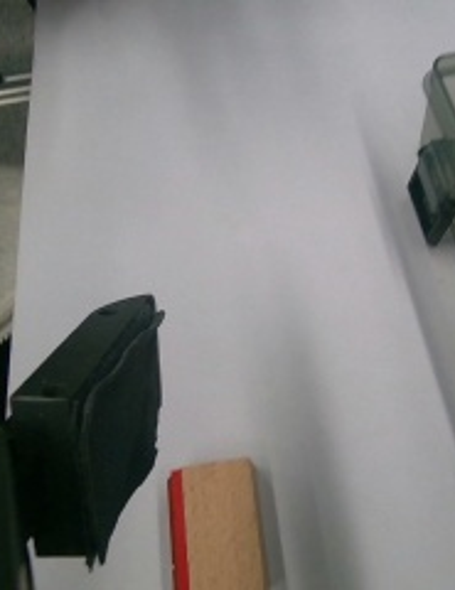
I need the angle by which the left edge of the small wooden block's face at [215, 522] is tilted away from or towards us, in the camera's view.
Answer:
10 degrees away from us
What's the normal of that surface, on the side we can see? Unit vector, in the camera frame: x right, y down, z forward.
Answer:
(-0.16, -0.43, -0.89)
